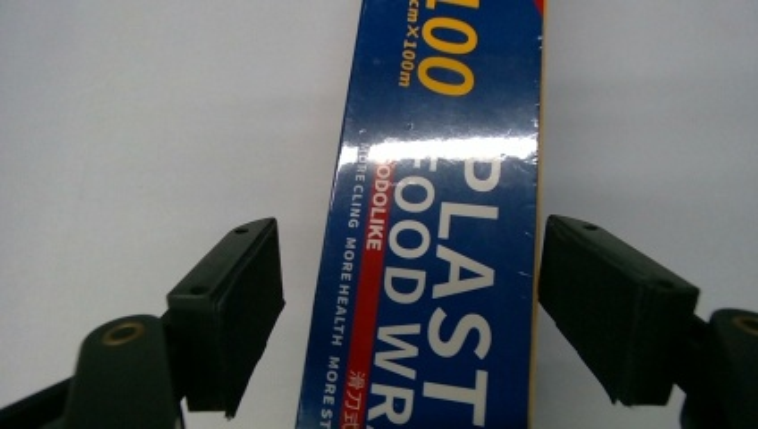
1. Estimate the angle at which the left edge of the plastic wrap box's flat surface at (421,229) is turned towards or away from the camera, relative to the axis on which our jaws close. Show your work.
Normal (right, down, forward): (-0.10, -0.24, -0.97)
Line between the fingertips: (1.00, 0.01, 0.01)
Result: Away from the camera by 6 degrees
